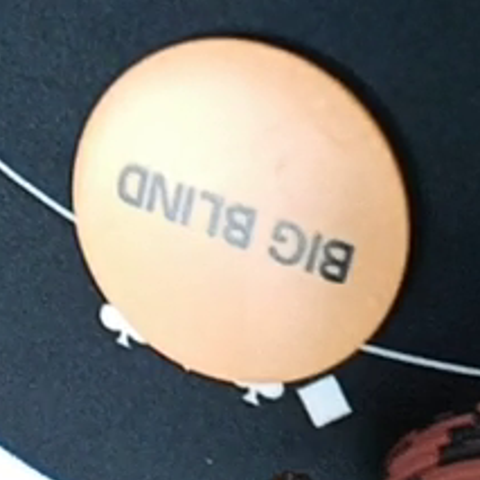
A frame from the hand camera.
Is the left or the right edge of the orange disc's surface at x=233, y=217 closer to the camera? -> the right edge
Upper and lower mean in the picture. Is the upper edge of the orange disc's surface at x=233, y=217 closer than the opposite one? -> yes
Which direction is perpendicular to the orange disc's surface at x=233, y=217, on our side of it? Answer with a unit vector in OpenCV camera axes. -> x=-0.31, y=0.31, z=-0.90
